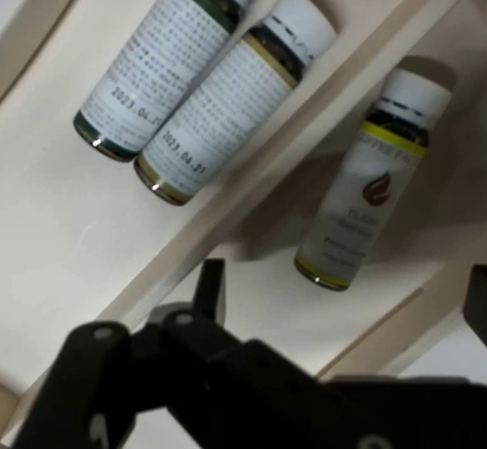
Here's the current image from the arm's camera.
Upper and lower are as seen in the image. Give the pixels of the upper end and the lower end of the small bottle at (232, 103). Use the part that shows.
(318, 9) and (152, 191)
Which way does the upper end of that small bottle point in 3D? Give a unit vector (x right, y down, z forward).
x=0.68, y=-0.70, z=-0.22
